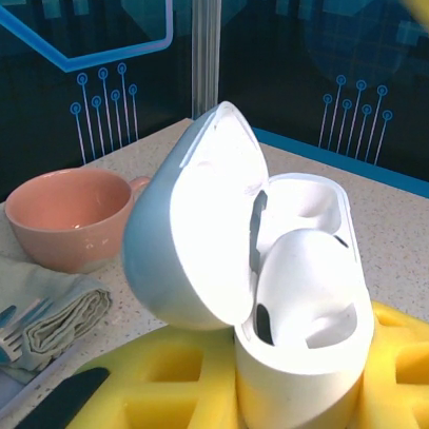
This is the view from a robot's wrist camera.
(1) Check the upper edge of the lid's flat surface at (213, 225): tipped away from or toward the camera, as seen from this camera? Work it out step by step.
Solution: Normal (right, down, forward): x=0.84, y=-0.38, z=-0.38
Result: Away
